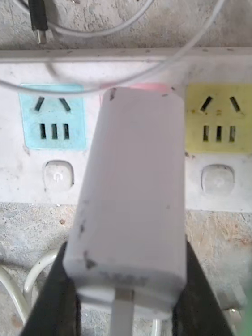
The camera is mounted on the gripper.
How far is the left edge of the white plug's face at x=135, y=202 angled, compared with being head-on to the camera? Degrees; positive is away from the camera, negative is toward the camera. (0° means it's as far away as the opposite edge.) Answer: -3
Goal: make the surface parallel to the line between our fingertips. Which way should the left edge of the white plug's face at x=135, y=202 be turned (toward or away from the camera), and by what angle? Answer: turn it 2 degrees away from the camera
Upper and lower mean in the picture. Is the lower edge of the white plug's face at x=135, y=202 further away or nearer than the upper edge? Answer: nearer
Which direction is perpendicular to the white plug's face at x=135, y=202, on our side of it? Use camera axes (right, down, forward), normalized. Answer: (0.03, -0.46, -0.89)
